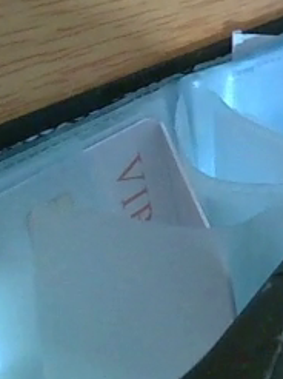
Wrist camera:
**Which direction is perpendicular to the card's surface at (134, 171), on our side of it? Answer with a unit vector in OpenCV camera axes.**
(0.61, 0.17, -0.78)

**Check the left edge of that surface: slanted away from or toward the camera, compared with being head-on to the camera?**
toward

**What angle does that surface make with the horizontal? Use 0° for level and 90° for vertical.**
7 degrees

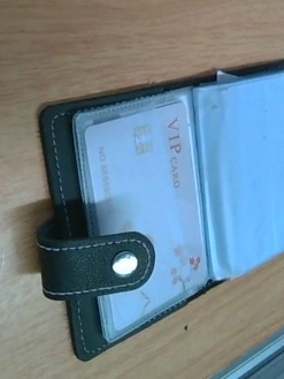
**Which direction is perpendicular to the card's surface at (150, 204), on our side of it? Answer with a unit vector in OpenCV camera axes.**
(0.60, 0.19, -0.78)

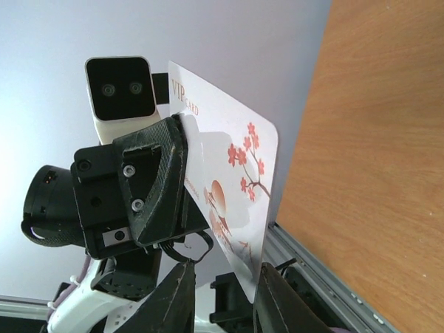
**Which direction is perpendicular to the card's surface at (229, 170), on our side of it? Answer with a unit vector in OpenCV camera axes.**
(-0.90, 0.18, -0.39)

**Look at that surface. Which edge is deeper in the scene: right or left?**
left

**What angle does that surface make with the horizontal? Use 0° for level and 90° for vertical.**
25 degrees

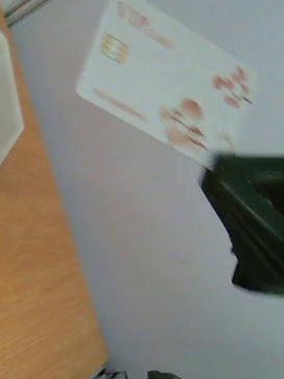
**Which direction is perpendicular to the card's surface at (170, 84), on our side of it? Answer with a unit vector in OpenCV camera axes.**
(0.65, -0.06, -0.75)

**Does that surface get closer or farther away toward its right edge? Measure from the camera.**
farther away

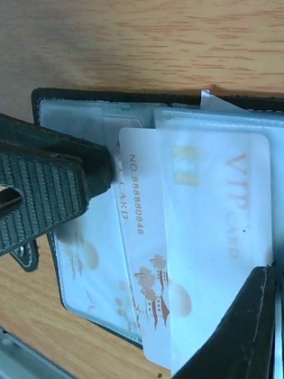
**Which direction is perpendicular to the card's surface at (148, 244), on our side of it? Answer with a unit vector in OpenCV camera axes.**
(-0.77, 0.24, -0.60)

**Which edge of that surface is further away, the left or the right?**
left

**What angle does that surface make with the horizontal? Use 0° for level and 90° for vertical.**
3 degrees

